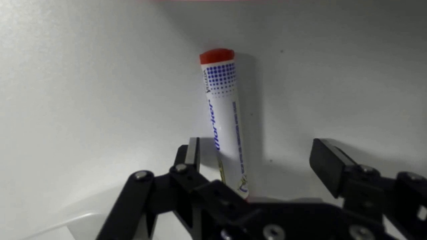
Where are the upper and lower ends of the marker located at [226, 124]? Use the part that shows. [216, 48] and [237, 200]
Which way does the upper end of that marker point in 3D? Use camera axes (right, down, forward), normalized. x=-0.15, y=-0.95, z=-0.29
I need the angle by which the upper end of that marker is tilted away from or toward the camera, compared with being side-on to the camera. 20° toward
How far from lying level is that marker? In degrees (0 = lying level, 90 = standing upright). 0°
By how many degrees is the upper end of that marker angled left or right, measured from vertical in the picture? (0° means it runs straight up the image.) 8° left
